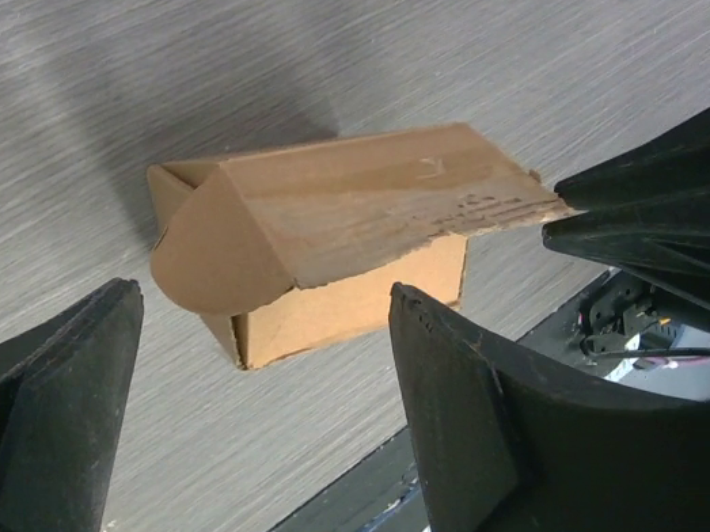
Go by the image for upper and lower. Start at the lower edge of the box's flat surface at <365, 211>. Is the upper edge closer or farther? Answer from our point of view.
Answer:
farther
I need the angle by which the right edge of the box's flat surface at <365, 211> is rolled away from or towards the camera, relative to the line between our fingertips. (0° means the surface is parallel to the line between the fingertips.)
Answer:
away from the camera by 6°
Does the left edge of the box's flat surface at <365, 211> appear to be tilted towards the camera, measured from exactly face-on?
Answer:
yes
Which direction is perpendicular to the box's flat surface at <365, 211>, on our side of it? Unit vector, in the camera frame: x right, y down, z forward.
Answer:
x=0.21, y=-0.69, z=-0.69
